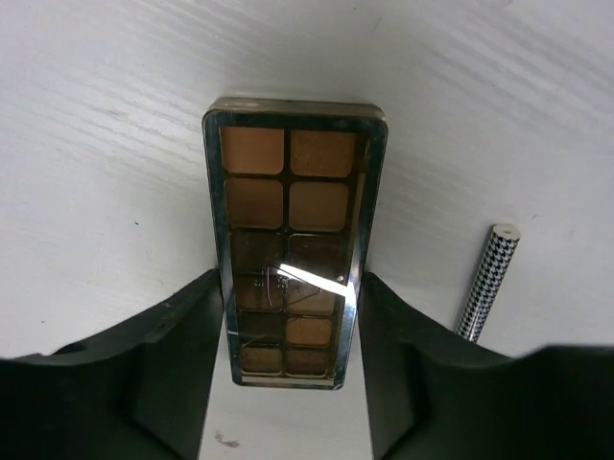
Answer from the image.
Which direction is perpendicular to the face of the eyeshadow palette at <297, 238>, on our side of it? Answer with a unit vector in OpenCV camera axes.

[-0.01, 0.54, -0.84]

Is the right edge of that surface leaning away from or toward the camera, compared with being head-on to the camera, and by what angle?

2° toward

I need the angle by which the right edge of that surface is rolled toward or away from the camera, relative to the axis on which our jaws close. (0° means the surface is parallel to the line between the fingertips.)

1° toward

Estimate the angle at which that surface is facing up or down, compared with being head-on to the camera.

34° down

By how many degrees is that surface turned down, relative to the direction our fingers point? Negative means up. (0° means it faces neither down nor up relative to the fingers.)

-17

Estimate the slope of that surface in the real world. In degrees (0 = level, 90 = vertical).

2°

